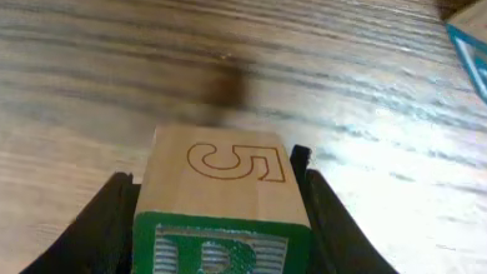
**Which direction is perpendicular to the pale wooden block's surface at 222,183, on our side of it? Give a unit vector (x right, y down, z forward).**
[0.10, -0.83, -0.55]

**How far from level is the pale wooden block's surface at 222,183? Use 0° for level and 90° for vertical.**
89 degrees

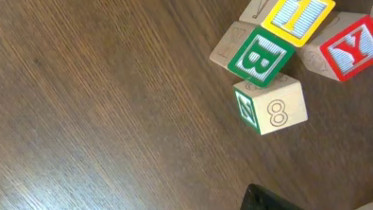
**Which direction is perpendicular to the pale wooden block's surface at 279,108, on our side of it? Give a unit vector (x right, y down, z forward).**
[0.27, 0.35, -0.89]

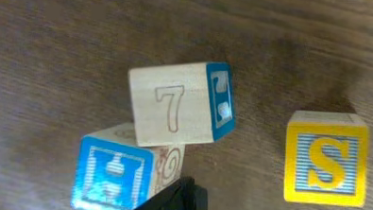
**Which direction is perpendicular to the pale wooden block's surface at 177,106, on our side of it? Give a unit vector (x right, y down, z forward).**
[-0.39, 0.16, -0.91]

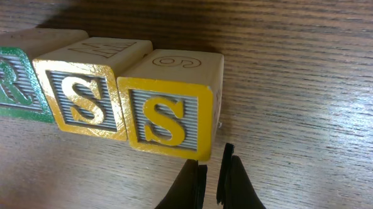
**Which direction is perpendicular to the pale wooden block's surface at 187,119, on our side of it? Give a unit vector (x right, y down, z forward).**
[-0.25, 0.50, -0.83]

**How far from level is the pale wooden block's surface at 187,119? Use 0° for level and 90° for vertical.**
1 degree

